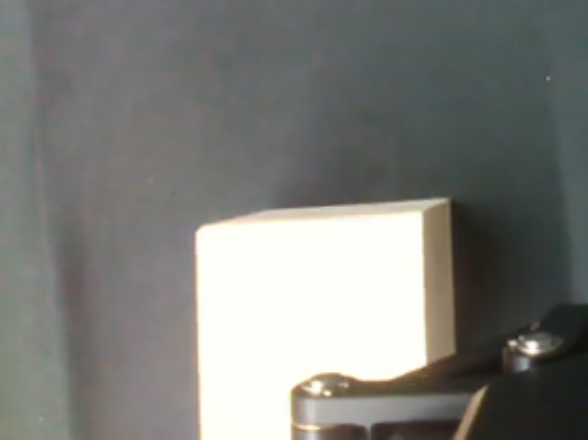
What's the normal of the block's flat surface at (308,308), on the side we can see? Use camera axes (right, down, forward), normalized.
(-0.28, 0.04, -0.96)
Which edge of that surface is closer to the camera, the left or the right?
Right
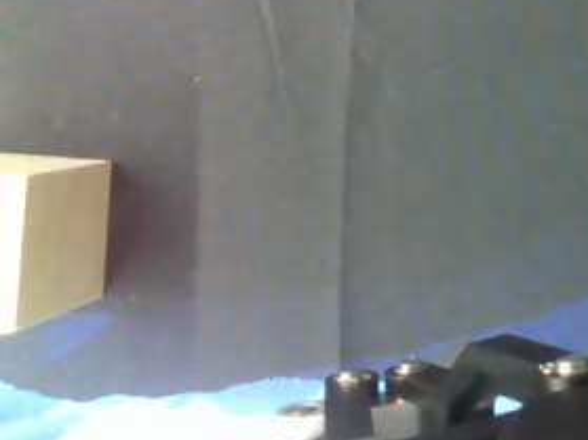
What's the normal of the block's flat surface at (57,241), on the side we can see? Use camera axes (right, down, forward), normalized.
(0.93, 0.10, -0.36)
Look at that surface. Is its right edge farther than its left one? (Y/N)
Y
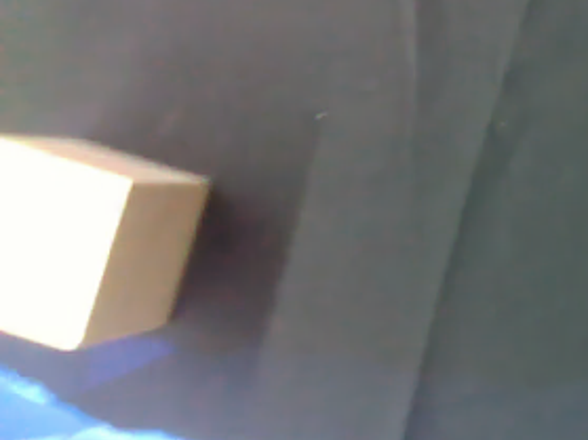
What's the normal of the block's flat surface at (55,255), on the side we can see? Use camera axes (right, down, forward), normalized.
(-0.35, 0.01, -0.94)
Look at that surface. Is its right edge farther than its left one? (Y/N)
N
